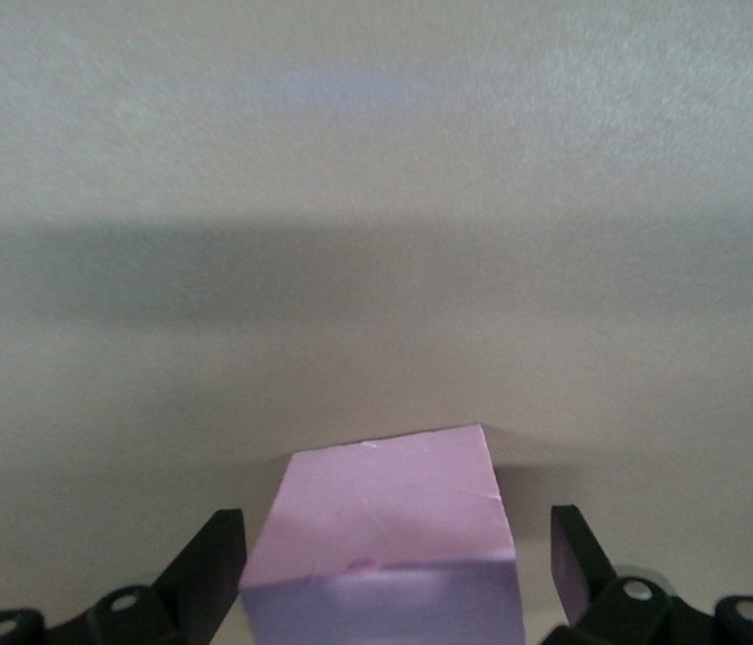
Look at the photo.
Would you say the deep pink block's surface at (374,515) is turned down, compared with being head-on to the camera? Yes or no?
No.
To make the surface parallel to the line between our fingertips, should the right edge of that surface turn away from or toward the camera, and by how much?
Turn it 8° away from the camera.
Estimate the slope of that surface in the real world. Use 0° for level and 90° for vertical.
89°.
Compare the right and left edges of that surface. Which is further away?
The left edge.
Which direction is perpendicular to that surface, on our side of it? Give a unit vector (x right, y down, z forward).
(-0.18, -0.95, -0.26)
